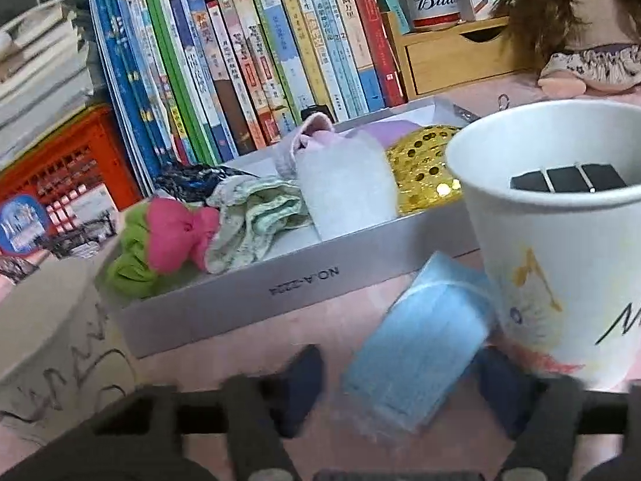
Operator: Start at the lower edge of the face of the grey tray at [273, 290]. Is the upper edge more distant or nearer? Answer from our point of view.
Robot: nearer
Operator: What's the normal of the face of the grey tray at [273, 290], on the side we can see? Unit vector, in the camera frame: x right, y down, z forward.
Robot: x=0.06, y=0.47, z=-0.88
